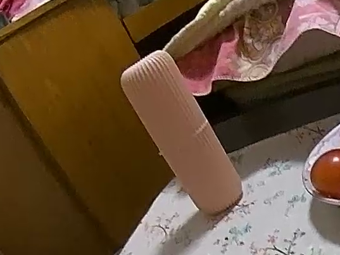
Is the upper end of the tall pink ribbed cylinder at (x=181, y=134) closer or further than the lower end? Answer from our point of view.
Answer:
closer
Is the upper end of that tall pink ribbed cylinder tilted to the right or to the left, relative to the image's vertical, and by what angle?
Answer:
left by 31°
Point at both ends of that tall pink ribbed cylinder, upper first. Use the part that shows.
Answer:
(x=139, y=60) and (x=226, y=208)
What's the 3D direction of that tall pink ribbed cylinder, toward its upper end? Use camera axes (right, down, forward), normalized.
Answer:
[-0.52, -0.82, -0.24]
